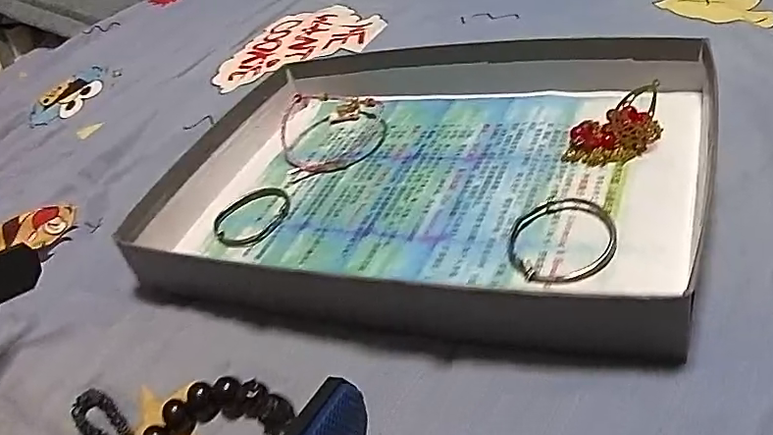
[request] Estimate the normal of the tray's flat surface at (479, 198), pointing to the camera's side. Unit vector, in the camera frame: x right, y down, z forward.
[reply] (-0.32, -0.74, -0.59)
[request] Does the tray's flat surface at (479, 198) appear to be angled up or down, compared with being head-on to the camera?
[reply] up
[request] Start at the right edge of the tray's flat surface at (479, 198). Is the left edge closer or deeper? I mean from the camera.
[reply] deeper
